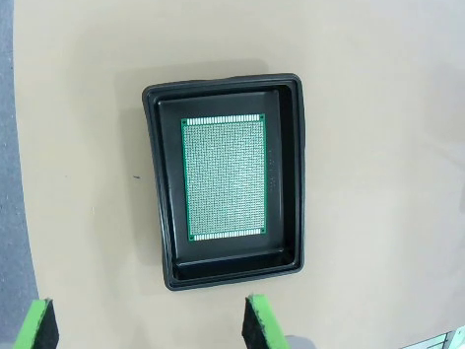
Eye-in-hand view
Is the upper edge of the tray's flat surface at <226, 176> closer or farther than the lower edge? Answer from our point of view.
closer
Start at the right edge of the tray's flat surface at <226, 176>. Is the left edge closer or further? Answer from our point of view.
closer
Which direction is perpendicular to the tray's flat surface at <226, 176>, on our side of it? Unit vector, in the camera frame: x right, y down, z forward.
x=0.23, y=0.23, z=-0.95
